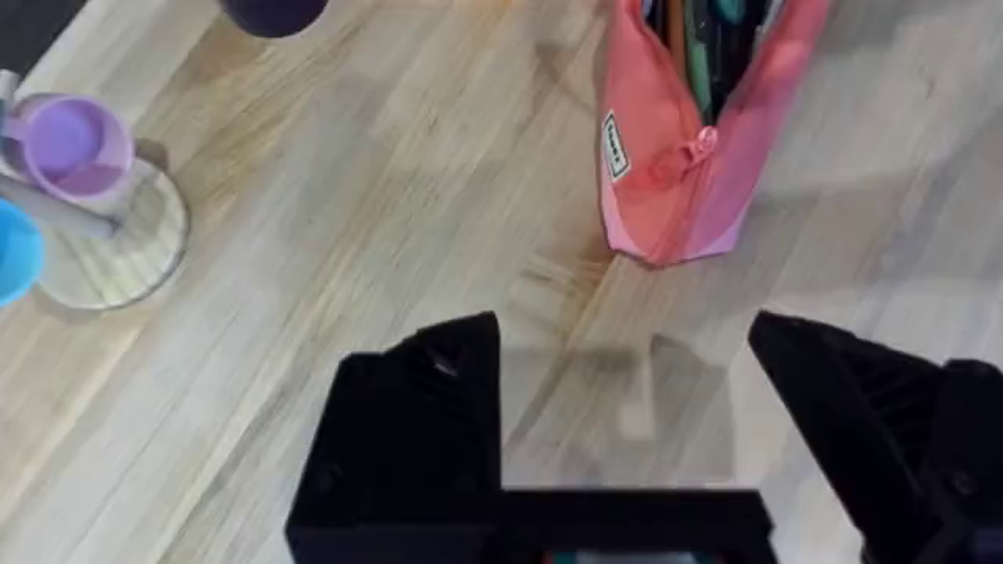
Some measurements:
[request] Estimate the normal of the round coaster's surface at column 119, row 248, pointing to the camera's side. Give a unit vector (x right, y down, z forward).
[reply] x=0.00, y=-0.18, z=-0.98
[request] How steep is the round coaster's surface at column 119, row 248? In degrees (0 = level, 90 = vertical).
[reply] 2°
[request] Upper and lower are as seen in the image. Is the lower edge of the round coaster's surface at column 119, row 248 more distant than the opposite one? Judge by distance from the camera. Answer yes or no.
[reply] no
